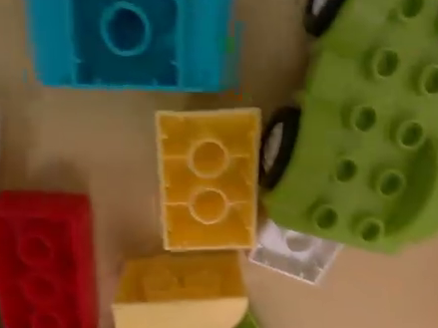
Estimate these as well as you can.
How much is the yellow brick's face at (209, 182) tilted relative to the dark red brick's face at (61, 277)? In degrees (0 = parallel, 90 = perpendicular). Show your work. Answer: Normal (right, down, forward): [0.08, 0.23, -0.97]
Other normal: [0.10, 0.21, -0.97]
Result: 1°.
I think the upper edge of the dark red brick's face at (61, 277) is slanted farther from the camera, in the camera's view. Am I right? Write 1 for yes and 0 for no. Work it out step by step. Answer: Normal (right, down, forward): [0.10, 0.21, -0.97]
Result: 0
